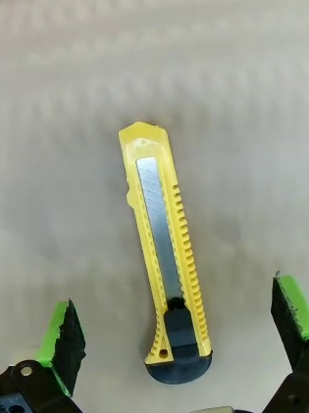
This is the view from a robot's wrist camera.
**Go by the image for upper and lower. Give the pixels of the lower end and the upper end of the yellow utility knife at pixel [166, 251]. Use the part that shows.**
[192, 381] and [140, 122]

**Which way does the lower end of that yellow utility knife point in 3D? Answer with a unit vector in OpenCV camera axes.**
x=0.20, y=0.97, z=0.16

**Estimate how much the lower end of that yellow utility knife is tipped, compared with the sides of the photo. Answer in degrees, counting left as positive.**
-11

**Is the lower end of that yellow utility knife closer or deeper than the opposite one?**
Deeper.

